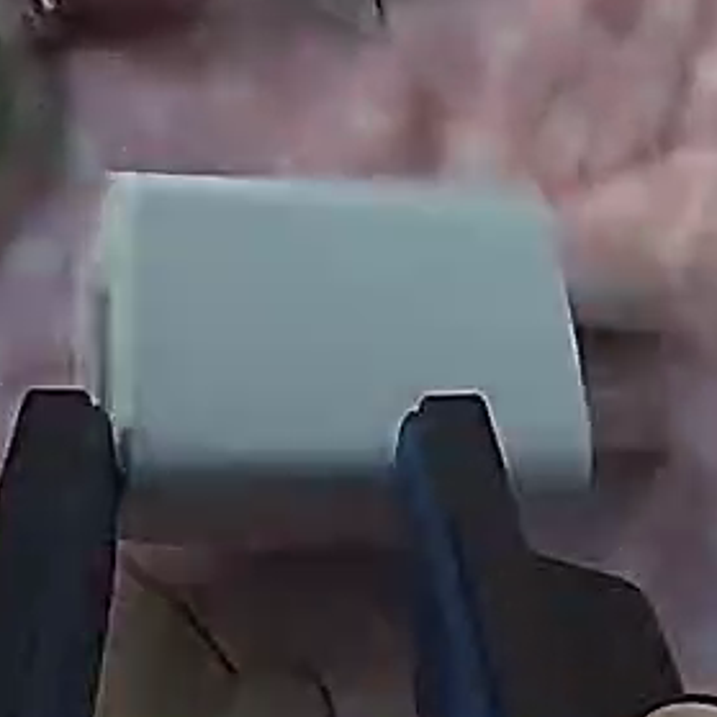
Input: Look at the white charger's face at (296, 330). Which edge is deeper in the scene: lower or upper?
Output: The upper edge
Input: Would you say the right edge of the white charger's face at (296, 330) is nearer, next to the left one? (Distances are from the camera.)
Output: No
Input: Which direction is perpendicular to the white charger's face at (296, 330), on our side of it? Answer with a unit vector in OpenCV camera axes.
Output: [0.16, -0.53, -0.83]
